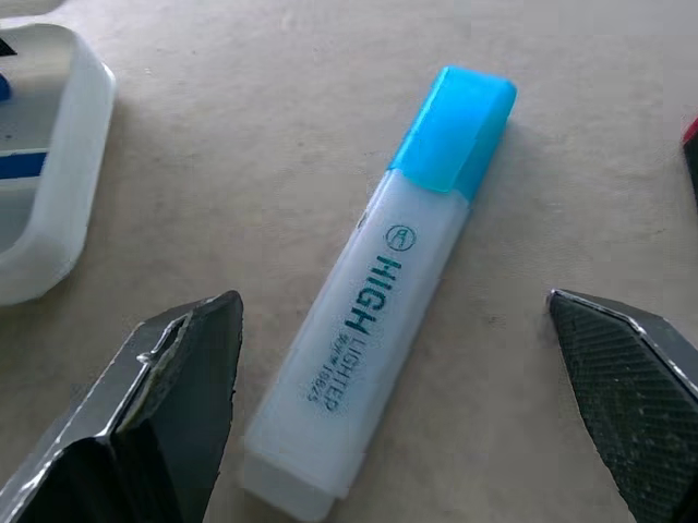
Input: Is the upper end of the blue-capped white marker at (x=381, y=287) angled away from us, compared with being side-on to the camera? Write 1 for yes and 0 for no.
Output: 1
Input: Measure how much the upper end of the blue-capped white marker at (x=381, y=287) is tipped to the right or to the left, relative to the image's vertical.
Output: 26 deg right
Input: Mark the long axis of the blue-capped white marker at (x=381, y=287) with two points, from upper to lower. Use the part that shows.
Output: (x=484, y=70) and (x=276, y=506)
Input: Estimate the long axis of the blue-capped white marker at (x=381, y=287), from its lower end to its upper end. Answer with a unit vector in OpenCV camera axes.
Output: x=0.43, y=-0.84, z=0.33
